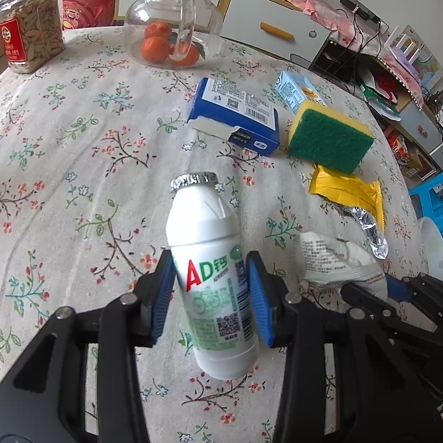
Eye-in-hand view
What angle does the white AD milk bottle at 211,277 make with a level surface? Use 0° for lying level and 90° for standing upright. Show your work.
Ends: lower 233,379; upper 191,173
Axis, upper to lower (right, down, forward): x=0.19, y=0.98, z=-0.03
Up: x=0.29, y=-0.36, z=-0.89
Result: 16°
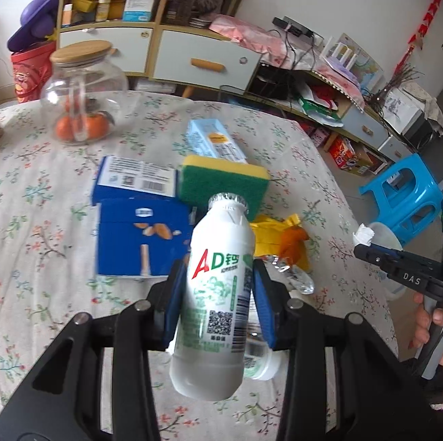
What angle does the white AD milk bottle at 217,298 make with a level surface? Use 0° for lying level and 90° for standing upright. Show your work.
Ends: upper 230,193; lower 203,400
Axis, lower to upper (right, down, forward): x=0.12, y=-0.91, z=0.41
Up: x=0.33, y=-0.49, z=-0.81
Result: 8°
